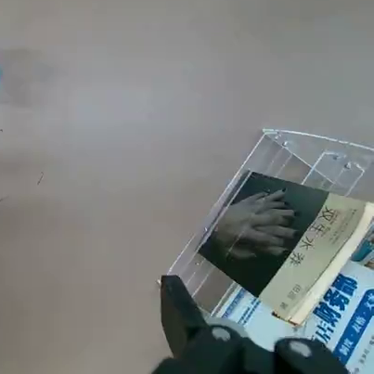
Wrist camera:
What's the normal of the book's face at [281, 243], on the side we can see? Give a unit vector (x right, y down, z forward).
[-0.70, -0.52, -0.50]
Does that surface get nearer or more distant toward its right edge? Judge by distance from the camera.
Nearer.
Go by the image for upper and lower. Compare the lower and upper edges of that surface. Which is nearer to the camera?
The lower edge.
